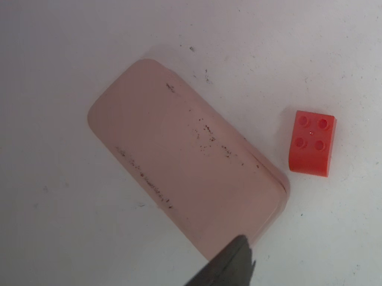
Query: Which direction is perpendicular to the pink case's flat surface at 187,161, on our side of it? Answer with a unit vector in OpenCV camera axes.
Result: x=-0.51, y=-0.10, z=-0.85
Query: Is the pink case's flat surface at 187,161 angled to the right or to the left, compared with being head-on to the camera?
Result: Left.
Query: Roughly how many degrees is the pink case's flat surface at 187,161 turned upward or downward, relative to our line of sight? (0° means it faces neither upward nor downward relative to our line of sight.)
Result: 3° up.
